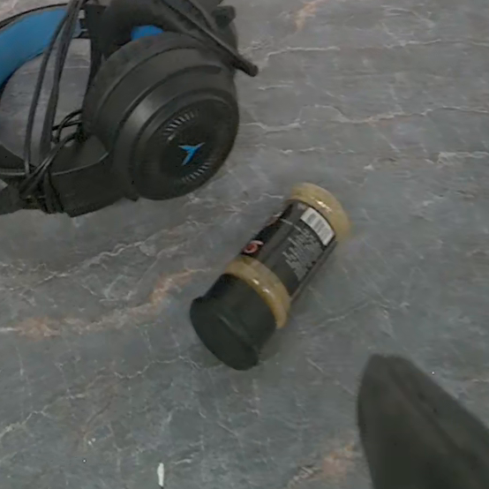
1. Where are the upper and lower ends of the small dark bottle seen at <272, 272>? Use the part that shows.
<330, 194> and <211, 352>
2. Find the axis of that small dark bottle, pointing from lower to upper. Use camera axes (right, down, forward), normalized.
x=0.58, y=-0.66, z=0.49
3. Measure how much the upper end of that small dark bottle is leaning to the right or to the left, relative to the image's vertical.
37 deg right.
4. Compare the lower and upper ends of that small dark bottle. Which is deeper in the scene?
Upper.
